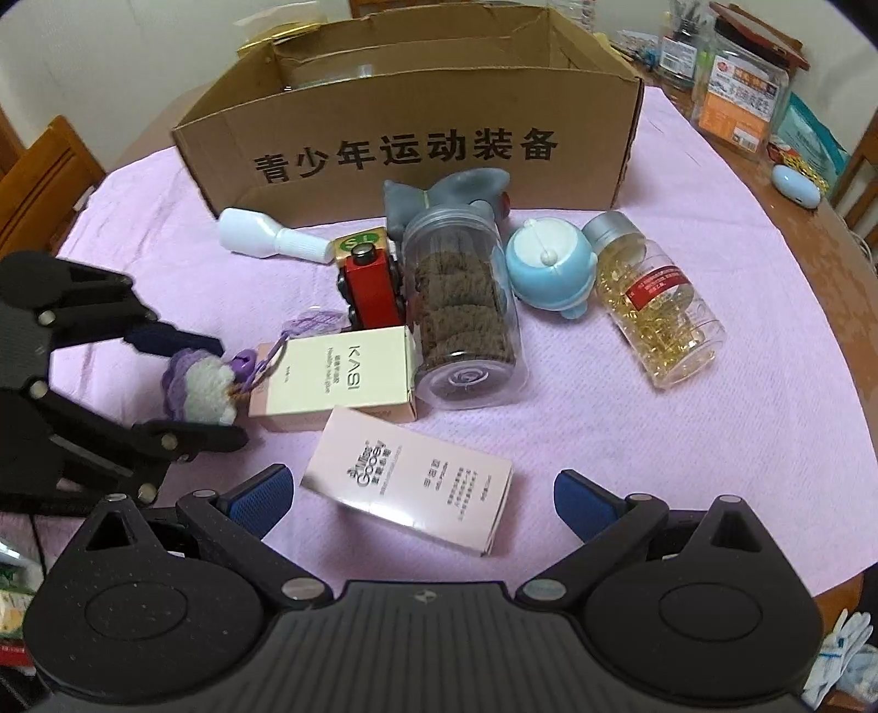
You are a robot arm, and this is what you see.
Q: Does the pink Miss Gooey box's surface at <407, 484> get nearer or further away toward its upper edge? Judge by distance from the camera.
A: Further away
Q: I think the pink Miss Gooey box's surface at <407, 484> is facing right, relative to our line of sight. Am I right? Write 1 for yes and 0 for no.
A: 0
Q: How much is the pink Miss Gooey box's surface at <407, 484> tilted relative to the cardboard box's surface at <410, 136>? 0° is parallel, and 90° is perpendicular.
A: 90°
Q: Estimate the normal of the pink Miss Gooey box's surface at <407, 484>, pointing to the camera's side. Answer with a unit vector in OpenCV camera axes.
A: (-0.08, -0.51, -0.86)
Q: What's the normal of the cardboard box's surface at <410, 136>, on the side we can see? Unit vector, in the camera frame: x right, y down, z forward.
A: (0.01, 0.86, -0.50)
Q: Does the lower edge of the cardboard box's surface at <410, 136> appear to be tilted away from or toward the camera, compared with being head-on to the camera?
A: Away from the camera
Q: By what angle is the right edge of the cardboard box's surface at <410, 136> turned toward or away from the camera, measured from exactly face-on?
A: 2° toward the camera
